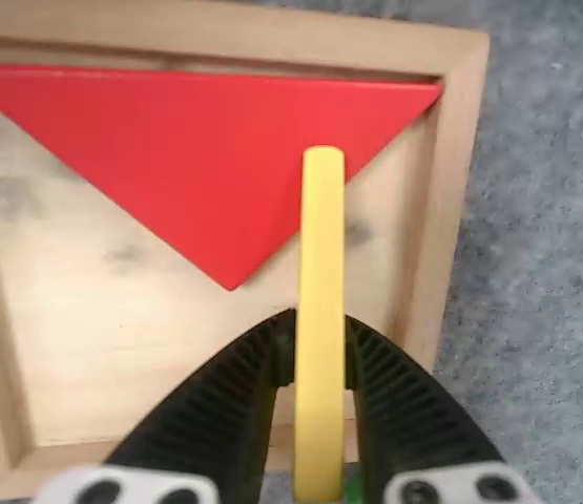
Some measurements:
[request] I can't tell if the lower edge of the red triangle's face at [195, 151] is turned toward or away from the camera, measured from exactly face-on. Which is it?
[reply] Away.
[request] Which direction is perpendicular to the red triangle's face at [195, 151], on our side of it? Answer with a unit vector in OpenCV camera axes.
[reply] [0.16, 0.36, -0.92]
